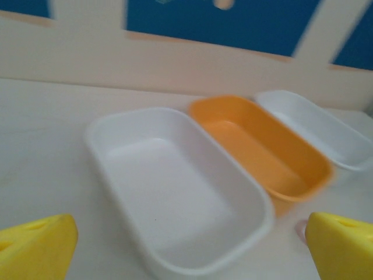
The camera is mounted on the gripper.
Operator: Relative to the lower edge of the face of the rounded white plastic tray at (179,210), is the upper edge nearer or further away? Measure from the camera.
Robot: further away
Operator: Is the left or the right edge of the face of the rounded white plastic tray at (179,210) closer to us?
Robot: the left edge
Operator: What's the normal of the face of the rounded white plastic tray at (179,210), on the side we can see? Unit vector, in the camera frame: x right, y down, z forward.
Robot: [0.22, -0.74, -0.63]
